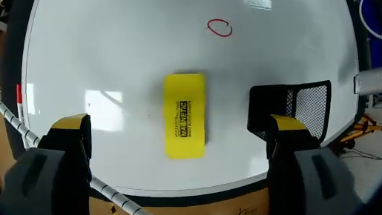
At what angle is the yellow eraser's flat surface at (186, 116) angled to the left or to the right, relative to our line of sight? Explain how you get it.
Normal (right, down, forward): [0.13, 0.16, -0.98]
Result: 6 degrees right

